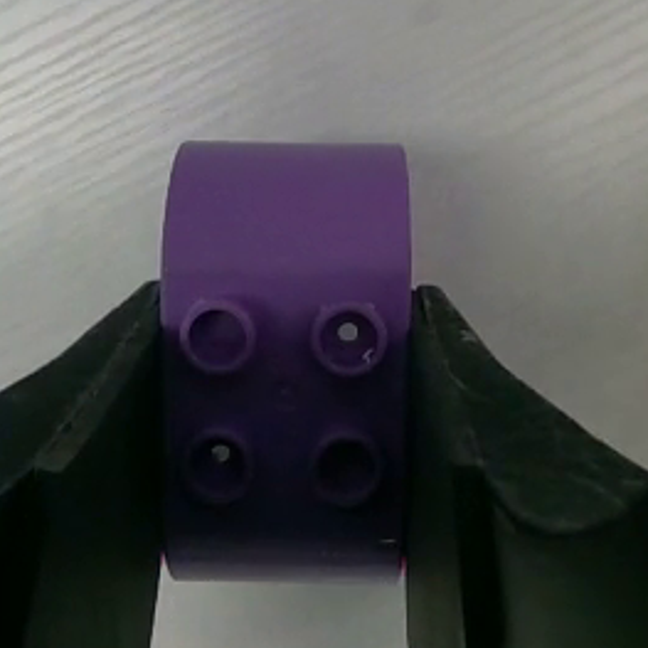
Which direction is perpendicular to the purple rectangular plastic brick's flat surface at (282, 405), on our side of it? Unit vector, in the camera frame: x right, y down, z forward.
x=-0.02, y=0.14, z=-0.99
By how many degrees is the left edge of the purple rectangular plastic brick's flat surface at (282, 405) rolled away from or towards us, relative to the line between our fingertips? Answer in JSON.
{"direction": "away", "degrees": 1}
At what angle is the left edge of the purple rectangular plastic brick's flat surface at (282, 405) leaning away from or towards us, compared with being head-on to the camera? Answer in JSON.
{"direction": "away", "degrees": 4}
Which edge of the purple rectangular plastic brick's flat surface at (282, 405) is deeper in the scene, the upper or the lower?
Lower.
